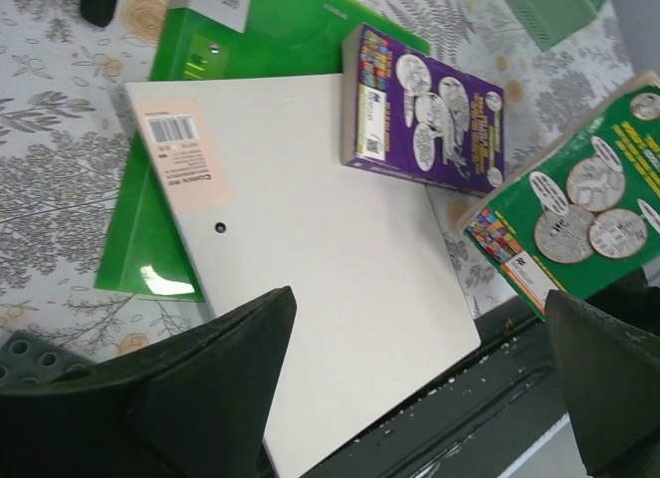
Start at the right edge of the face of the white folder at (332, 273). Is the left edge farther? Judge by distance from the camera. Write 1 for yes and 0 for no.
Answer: 0
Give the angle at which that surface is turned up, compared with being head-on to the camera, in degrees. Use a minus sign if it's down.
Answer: 6
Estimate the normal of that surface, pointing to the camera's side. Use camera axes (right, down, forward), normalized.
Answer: (0.46, -0.16, -0.87)
